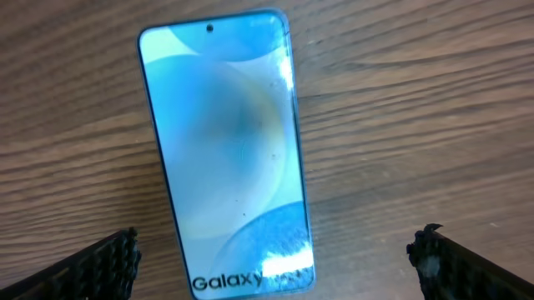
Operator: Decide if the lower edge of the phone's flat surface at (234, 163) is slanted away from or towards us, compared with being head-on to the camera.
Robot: Away from us.
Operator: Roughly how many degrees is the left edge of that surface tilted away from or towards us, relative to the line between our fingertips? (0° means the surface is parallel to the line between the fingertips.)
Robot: 2° towards us.
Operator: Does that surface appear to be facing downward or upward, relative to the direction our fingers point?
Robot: Upward.
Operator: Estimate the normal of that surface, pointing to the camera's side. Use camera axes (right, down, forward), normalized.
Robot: (0.04, 0.19, -0.98)
